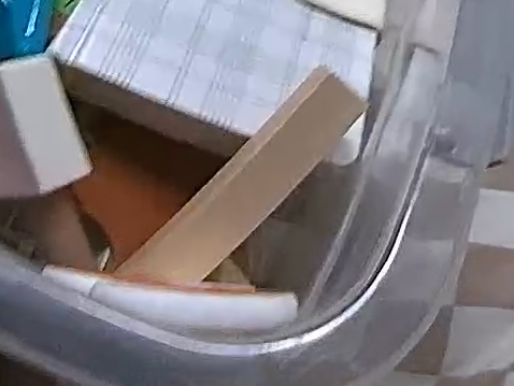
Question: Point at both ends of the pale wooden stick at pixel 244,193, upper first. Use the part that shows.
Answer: 345,84 and 138,295

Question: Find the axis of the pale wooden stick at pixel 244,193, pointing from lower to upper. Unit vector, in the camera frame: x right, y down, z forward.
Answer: [0.66, -0.73, -0.18]

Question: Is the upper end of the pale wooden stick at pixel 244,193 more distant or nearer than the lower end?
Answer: Nearer

